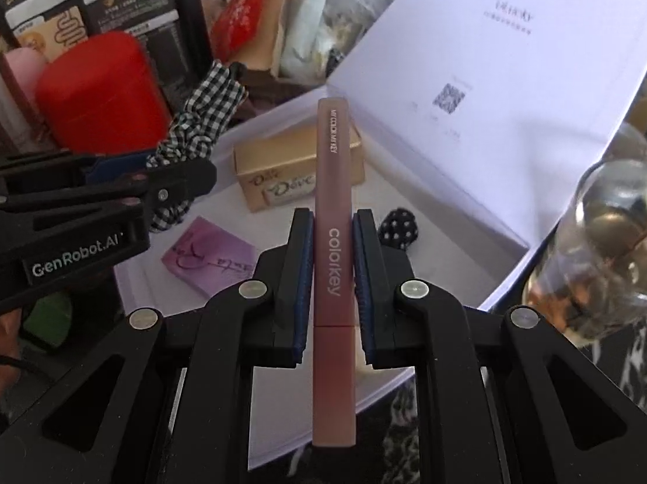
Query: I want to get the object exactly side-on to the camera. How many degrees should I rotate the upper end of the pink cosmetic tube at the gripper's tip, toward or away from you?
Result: Turn it 25° toward me
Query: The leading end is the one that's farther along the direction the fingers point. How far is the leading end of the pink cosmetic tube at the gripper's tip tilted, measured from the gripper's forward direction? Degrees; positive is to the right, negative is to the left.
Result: -1
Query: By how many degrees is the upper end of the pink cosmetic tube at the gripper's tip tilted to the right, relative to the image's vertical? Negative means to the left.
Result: -1
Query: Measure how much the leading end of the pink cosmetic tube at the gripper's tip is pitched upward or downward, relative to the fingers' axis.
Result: 32° upward
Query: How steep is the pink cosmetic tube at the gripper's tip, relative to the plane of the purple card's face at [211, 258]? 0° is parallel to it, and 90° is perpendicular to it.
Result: 4°
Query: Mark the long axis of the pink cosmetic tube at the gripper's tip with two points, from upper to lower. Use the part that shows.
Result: [332, 98] and [337, 449]
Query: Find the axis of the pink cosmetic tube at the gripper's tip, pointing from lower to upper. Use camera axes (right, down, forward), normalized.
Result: [0.00, -0.91, 0.41]
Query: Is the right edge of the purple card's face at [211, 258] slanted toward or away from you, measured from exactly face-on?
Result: Toward me
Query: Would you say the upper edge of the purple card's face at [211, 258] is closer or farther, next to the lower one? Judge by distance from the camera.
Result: Farther
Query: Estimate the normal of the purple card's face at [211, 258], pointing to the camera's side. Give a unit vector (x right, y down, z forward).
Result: [-0.15, -0.47, -0.87]
